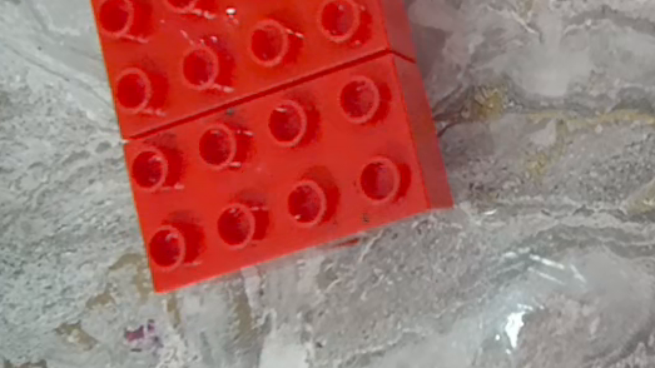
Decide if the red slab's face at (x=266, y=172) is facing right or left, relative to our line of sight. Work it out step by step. Normal (right, down, forward): [-0.39, -0.06, -0.92]
Result: Left.
